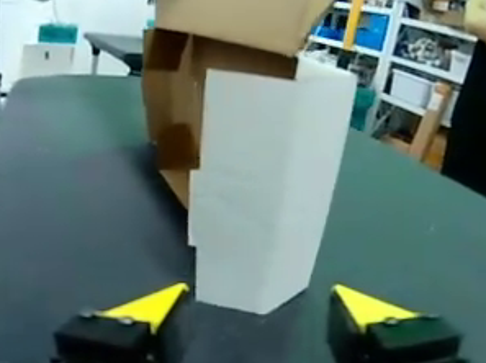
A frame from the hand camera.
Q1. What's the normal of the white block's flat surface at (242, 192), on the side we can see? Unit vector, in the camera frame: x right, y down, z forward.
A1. (-0.17, 0.42, -0.89)

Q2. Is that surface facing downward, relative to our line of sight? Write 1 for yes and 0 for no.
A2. 1

